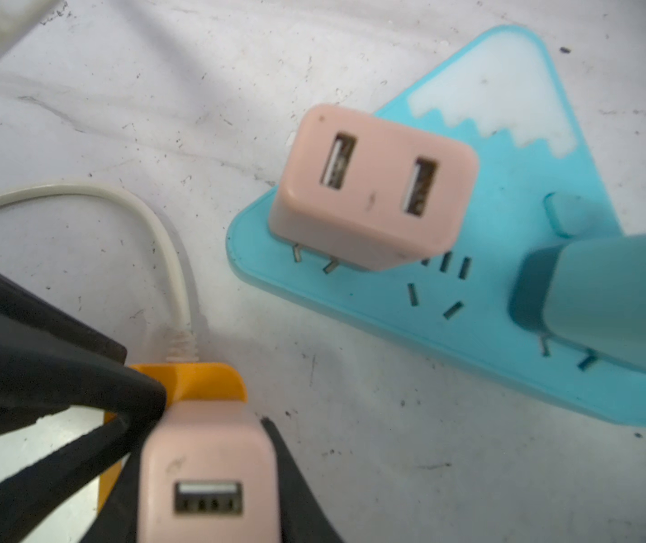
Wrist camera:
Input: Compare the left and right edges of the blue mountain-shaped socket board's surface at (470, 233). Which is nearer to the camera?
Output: left
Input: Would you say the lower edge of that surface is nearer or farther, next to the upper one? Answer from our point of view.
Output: nearer
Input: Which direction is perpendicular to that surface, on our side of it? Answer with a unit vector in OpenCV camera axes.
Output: (0.24, -0.09, -0.97)
